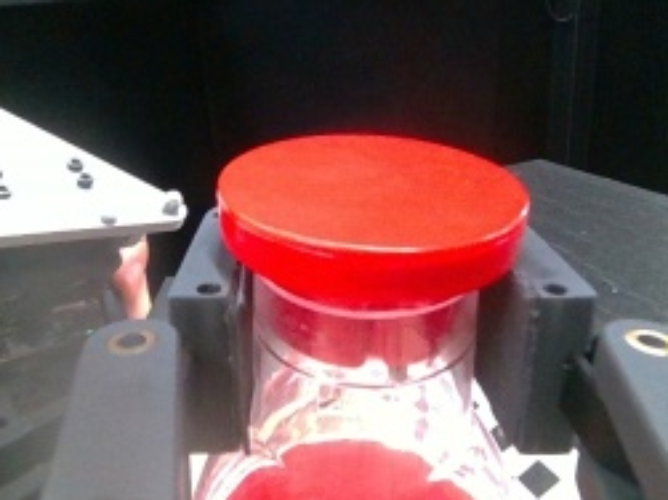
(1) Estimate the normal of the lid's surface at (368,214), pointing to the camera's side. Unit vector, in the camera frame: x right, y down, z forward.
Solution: (0.05, -0.88, -0.47)
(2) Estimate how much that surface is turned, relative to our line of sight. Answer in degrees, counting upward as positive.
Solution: 65
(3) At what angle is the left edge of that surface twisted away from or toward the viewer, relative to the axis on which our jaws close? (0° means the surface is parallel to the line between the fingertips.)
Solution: Toward by 1°.
